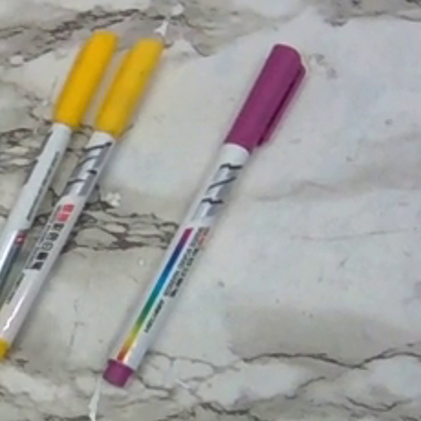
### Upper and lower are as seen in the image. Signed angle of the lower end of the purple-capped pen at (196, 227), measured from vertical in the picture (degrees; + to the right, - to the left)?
-29

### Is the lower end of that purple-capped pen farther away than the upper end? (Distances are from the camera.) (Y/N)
N

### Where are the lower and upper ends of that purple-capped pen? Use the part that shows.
(109, 382) and (295, 49)

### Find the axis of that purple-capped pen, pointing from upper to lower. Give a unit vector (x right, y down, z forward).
[-0.42, 0.84, -0.34]

